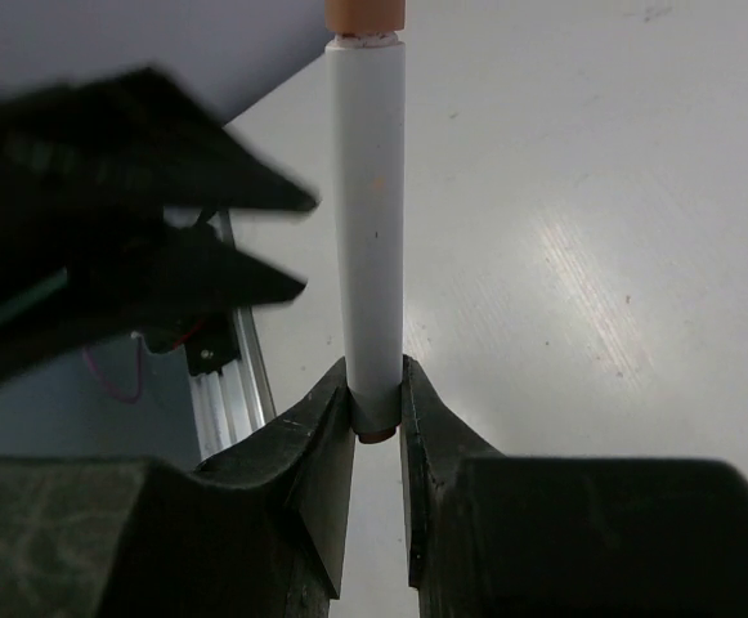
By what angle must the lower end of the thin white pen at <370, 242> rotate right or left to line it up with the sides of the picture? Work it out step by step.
Ends: lower <373, 434>; upper <367, 33>
Result: turn it 1 degree left

